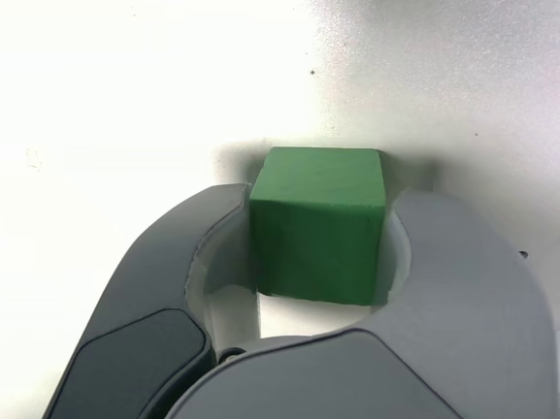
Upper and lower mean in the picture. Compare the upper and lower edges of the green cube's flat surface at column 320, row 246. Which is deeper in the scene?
The lower edge.

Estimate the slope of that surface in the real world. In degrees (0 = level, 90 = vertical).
7°.

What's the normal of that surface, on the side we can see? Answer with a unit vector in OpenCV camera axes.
[-0.17, 0.43, -0.89]

